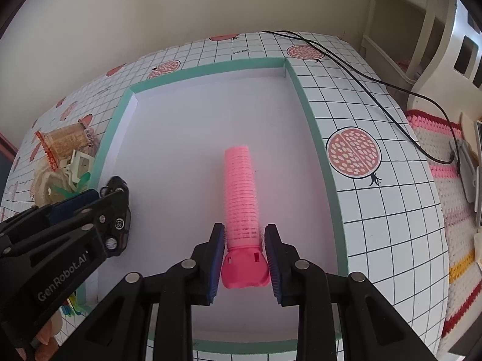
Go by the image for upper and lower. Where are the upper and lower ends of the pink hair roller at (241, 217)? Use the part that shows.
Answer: (236, 146) and (247, 287)
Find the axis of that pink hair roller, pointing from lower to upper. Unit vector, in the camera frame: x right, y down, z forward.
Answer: (-0.07, -0.78, 0.62)
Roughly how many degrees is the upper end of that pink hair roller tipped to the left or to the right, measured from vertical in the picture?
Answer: To the left by 5°.
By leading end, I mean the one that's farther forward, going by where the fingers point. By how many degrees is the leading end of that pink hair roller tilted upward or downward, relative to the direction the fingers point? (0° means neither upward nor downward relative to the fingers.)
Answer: Upward by 36°.
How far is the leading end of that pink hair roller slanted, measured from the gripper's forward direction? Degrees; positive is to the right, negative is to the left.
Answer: -5
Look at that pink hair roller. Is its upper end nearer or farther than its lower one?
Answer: Farther.
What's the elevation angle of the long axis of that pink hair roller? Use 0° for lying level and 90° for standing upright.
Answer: 12°.
